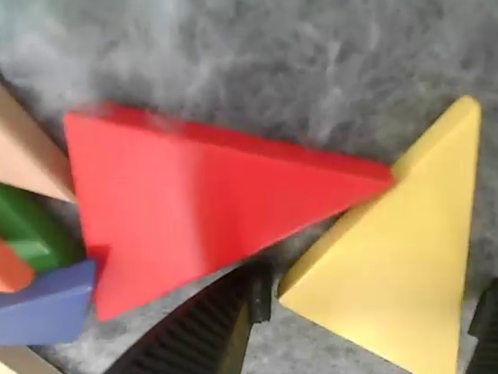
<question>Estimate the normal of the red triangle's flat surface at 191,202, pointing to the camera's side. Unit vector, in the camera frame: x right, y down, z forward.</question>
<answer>[-0.13, 0.52, -0.84]</answer>
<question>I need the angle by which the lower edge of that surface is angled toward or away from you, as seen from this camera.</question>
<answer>Away from me by 35°.</answer>
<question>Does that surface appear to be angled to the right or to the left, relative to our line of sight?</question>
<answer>To the left.</answer>
